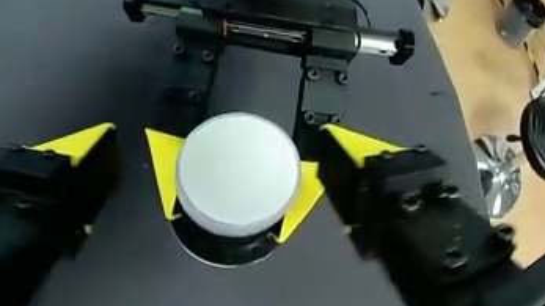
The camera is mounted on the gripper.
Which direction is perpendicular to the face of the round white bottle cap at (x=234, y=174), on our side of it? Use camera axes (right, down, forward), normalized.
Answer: (0.13, -0.31, -0.94)
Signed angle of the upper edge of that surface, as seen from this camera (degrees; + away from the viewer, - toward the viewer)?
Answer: 14
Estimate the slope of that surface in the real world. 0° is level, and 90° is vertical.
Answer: 1 deg
